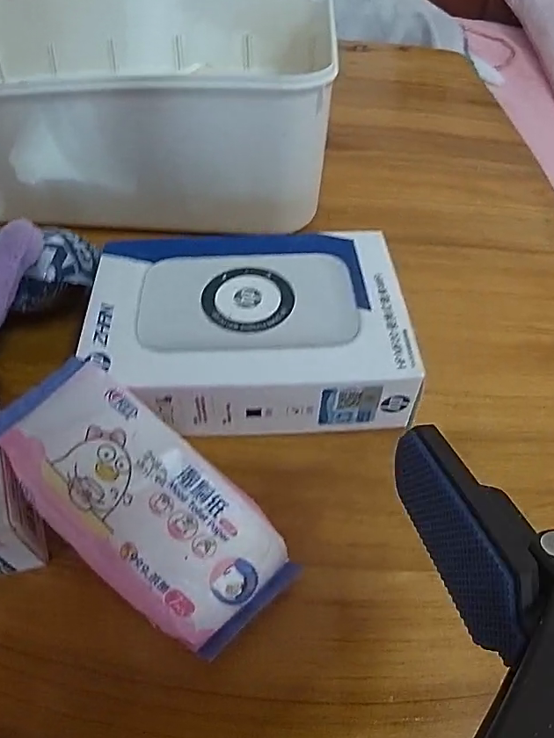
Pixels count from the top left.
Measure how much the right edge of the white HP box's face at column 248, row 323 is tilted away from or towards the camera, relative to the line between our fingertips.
6 degrees towards the camera.
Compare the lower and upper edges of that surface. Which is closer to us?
The lower edge.
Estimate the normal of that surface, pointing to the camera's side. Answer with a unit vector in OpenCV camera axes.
(0.01, -0.60, -0.80)
